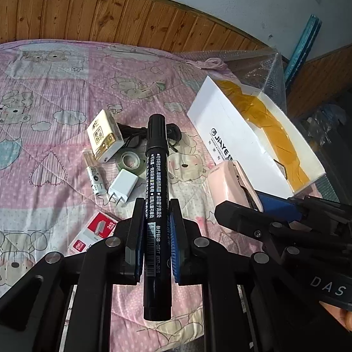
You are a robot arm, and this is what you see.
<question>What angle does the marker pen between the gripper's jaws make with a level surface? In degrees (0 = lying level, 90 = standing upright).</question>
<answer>5°</answer>
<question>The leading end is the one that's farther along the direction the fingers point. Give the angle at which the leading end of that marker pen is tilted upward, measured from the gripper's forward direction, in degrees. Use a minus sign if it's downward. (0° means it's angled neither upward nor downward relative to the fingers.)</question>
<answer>39</answer>
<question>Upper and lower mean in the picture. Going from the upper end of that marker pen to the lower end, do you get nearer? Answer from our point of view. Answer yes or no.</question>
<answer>yes</answer>
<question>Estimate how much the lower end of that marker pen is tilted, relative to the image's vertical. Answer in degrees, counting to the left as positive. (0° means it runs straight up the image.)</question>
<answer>0</answer>
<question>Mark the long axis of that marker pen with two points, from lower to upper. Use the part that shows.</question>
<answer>(158,320) and (157,113)</answer>
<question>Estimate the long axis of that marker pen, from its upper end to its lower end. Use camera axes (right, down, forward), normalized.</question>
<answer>(0.05, 0.88, -0.48)</answer>
